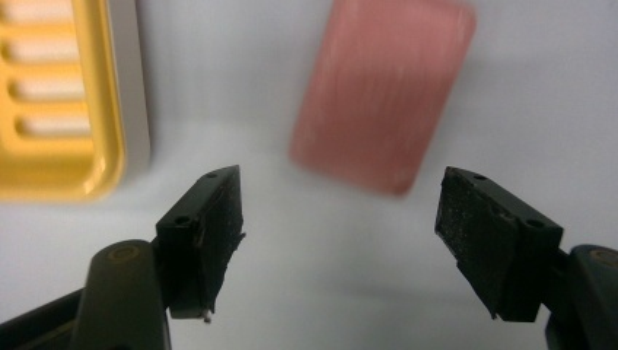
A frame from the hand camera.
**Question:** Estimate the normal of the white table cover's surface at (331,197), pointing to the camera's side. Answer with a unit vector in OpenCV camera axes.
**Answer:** (-0.08, 0.20, -0.98)

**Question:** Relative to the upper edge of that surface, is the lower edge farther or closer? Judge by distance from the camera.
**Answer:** Farther.

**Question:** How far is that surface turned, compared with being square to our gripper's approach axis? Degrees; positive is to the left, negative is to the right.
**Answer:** 5

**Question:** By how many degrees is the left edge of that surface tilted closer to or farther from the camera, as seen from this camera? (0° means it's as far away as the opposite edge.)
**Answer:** 0 degrees.

